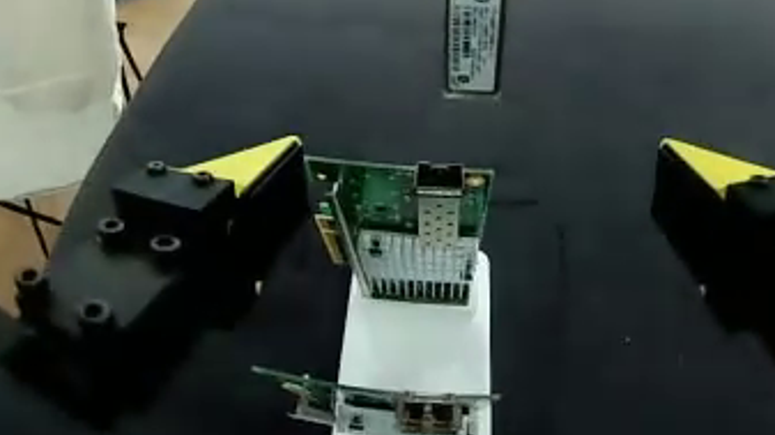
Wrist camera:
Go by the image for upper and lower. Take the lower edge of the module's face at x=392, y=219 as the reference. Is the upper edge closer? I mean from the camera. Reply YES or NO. YES
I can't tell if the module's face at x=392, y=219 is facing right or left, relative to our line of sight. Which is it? Left
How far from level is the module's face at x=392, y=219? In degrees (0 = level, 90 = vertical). 86 deg
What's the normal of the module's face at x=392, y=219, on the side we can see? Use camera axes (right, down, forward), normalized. (-0.14, 0.84, -0.52)
